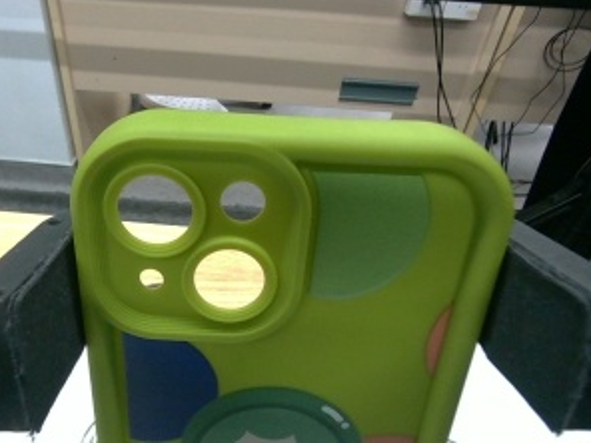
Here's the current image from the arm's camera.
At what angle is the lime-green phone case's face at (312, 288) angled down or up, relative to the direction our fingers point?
down by 3°
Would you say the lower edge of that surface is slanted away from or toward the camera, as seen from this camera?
away from the camera
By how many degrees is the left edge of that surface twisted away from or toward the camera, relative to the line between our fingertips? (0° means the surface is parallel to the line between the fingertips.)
away from the camera by 3°
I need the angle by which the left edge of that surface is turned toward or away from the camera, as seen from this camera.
toward the camera by 7°
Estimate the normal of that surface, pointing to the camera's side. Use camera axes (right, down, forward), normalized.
(0.07, 0.38, -0.92)
